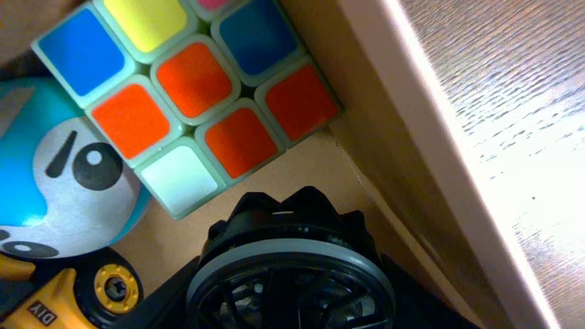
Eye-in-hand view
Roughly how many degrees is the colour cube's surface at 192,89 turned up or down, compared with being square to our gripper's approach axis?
14° up

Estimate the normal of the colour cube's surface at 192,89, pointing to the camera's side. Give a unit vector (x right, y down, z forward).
x=0.09, y=0.21, z=-0.97

